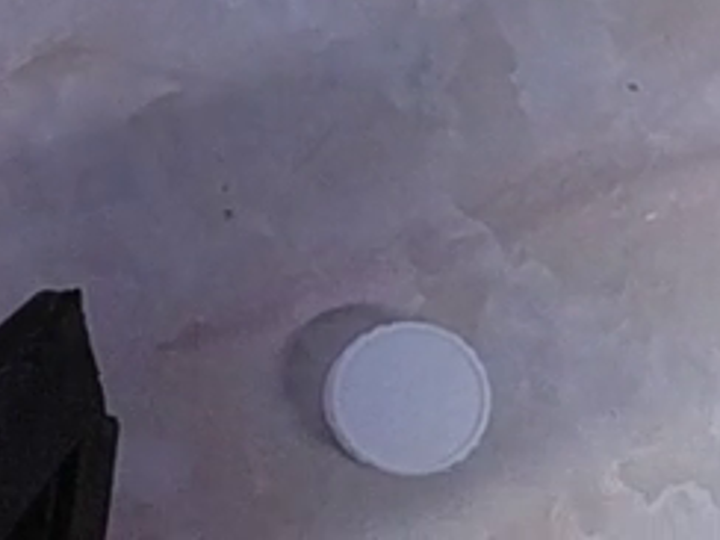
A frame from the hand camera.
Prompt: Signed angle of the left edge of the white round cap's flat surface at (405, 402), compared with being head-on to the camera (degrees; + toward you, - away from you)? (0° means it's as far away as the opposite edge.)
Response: 6

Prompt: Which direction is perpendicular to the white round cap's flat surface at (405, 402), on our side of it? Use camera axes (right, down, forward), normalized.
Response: (0.07, -0.16, -0.98)

